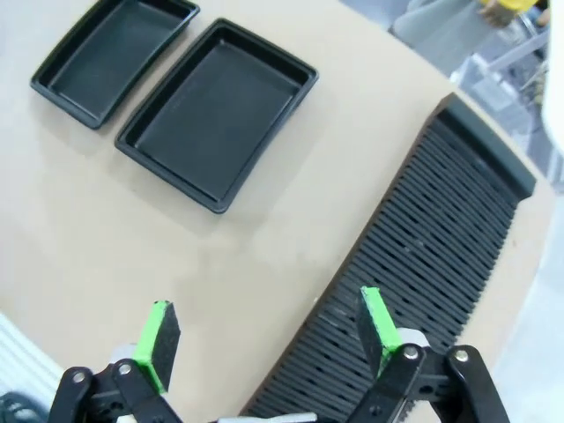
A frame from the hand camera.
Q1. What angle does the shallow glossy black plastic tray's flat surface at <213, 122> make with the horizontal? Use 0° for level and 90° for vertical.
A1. 1 degree.

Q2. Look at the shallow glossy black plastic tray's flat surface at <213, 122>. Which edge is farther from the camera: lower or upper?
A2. Upper.

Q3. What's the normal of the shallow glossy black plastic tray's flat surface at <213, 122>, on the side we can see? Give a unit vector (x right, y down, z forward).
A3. x=0.13, y=-0.11, z=-0.99

